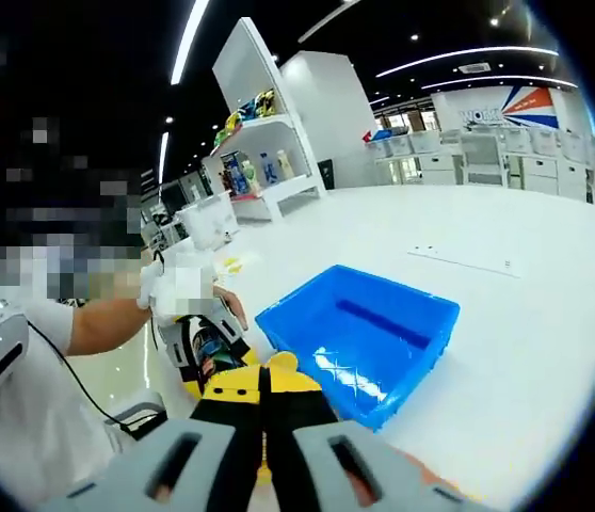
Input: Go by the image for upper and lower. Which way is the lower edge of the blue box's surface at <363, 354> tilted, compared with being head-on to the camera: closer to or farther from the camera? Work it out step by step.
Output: Normal (right, down, forward): x=-0.31, y=-0.86, z=-0.41
Result: closer
